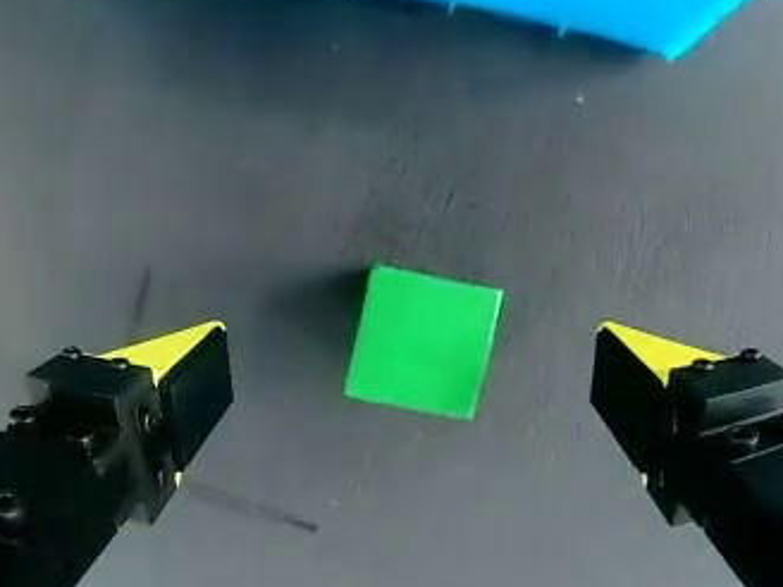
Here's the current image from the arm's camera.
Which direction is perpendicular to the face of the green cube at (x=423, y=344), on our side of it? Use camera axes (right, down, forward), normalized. (-0.03, 0.06, -1.00)
